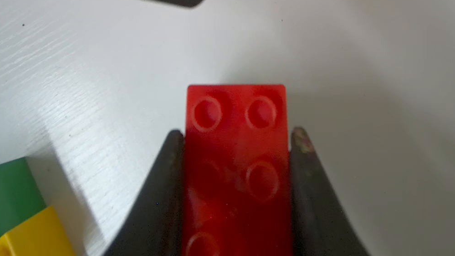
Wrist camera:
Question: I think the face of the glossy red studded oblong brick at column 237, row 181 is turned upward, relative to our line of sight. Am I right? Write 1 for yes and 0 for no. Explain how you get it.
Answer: Normal (right, down, forward): x=-0.11, y=0.09, z=-0.99
Result: 0

